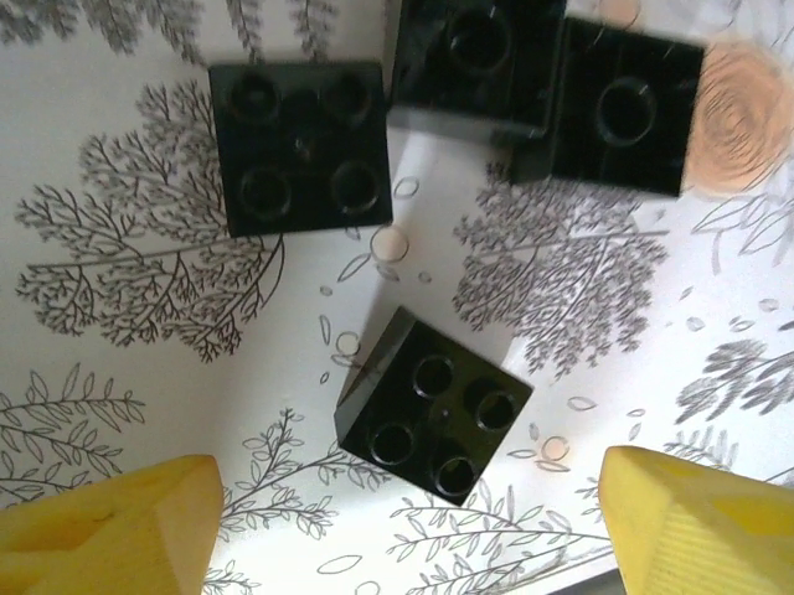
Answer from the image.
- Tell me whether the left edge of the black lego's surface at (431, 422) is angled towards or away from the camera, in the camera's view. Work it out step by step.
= Normal (right, down, forward): (0.16, 0.14, -0.98)
Result: towards
